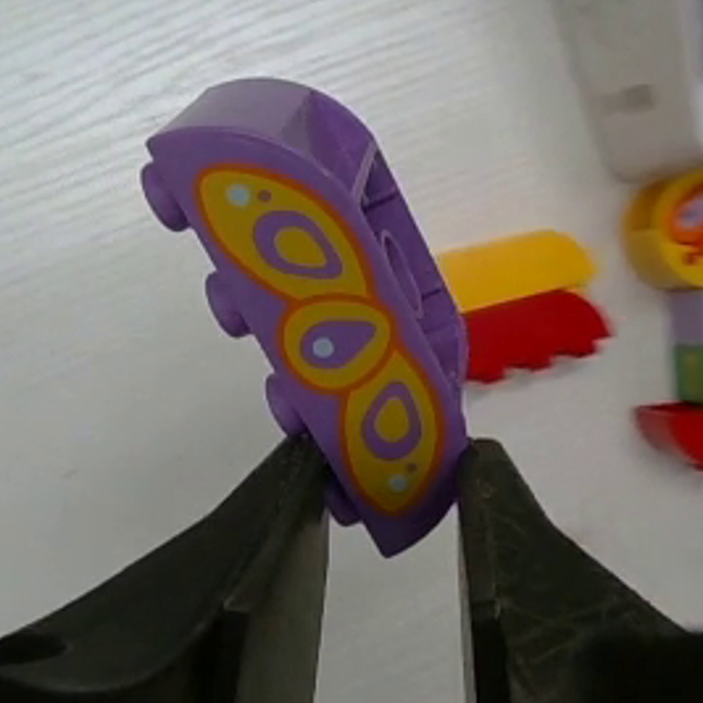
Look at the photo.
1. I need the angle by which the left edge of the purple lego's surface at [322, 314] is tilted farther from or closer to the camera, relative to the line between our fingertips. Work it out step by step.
Normal (right, down, forward): x=-0.10, y=0.43, z=-0.90
Line between the fingertips: x=1.00, y=0.00, z=-0.09
Result: farther by 1 degree
